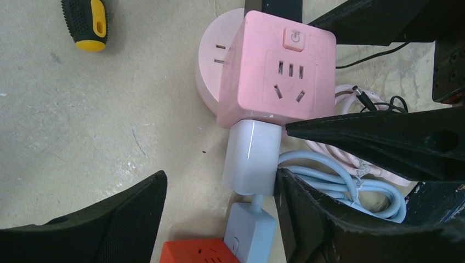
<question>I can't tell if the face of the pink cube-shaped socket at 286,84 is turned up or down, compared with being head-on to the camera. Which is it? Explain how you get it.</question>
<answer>Normal (right, down, forward): x=0.22, y=-0.12, z=-0.97
Result: up</answer>
